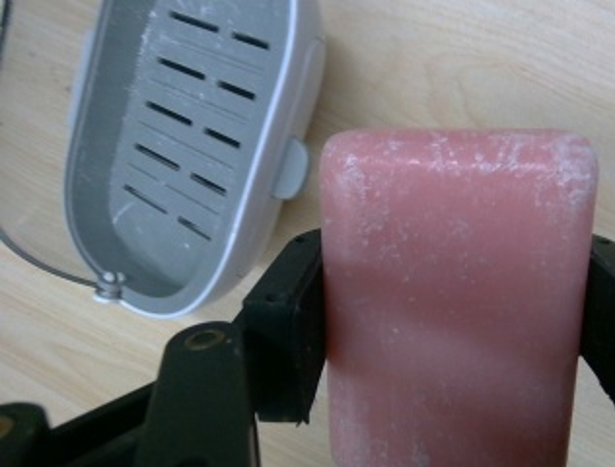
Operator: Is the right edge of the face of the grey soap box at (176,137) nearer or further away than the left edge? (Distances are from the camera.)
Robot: nearer
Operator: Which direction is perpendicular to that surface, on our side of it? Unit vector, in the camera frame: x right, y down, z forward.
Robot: (-0.57, 0.03, -0.82)
